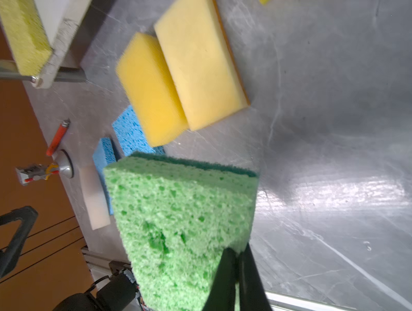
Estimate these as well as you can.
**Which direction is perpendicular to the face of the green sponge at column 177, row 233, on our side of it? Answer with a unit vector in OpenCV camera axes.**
x=-0.34, y=0.39, z=-0.85

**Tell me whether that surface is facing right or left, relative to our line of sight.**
Left

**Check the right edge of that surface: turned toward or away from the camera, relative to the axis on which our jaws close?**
Toward

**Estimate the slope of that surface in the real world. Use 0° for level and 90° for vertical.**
19 deg

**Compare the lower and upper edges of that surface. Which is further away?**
Lower

